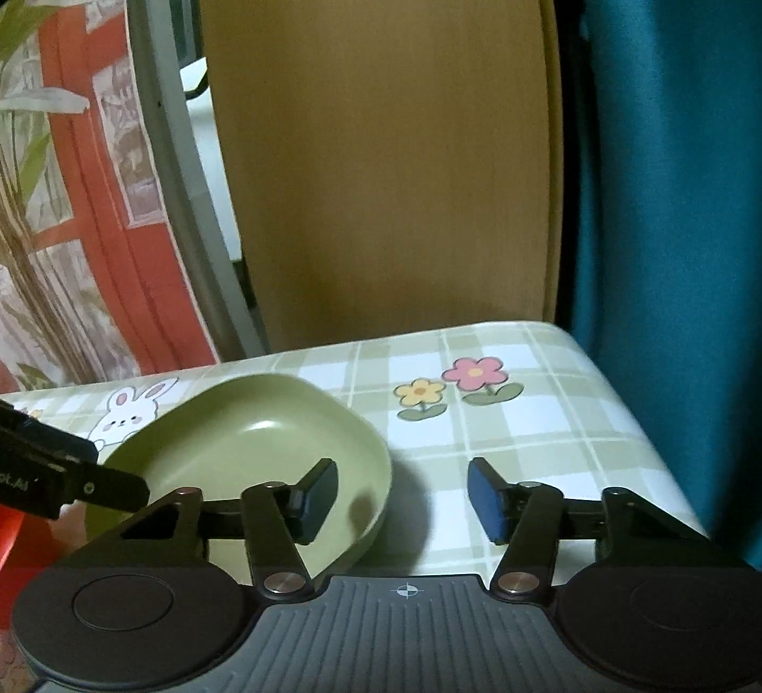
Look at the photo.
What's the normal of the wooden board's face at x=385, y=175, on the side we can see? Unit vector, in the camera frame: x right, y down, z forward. x=-0.30, y=0.53, z=-0.79
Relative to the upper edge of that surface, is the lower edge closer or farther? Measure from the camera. Farther
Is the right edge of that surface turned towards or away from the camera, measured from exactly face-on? Towards
